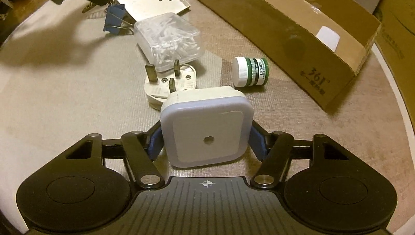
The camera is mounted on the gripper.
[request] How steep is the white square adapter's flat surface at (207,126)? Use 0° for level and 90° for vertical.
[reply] 65 degrees.
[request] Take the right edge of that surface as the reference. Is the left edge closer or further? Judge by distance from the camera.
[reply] Closer.
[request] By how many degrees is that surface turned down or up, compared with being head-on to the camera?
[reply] Down by 43 degrees.
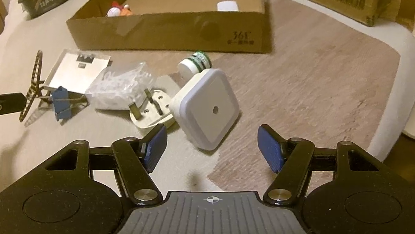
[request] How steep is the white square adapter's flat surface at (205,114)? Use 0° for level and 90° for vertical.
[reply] 69 degrees.
